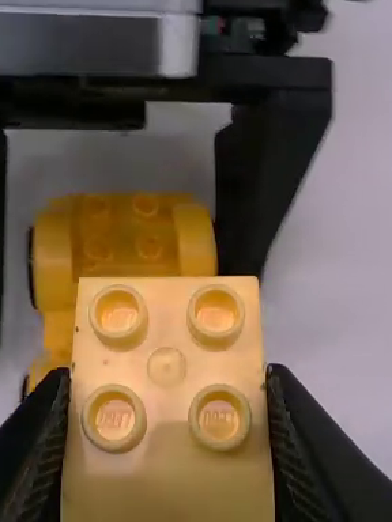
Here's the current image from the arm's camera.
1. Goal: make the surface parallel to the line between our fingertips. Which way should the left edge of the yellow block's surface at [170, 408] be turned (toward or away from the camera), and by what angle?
Turn it 2° toward the camera
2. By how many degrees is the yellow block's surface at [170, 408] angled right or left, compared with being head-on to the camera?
2° left
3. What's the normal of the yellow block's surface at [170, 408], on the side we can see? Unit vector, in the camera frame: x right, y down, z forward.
(0.00, -0.34, -0.94)
